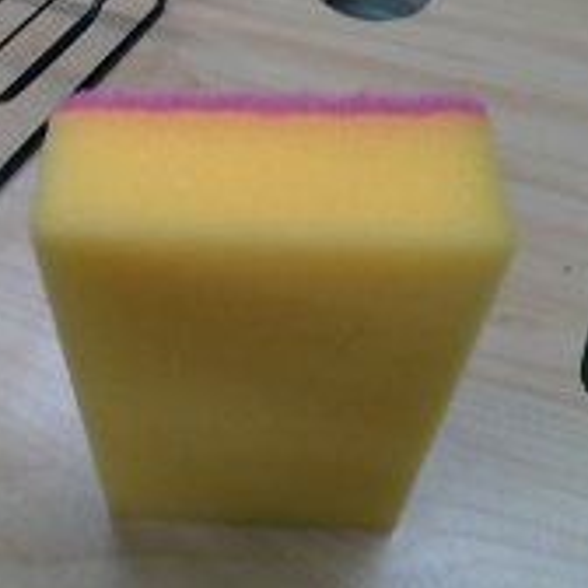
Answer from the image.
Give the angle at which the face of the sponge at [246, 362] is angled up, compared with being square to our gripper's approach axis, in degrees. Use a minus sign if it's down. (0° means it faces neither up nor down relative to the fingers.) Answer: -30
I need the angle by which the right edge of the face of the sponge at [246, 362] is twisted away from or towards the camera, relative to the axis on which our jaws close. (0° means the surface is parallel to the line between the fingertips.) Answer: 5 degrees towards
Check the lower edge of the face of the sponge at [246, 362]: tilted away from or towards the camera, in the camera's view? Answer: Away
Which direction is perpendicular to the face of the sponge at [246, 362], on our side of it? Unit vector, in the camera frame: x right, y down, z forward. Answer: (0.03, 0.81, -0.59)
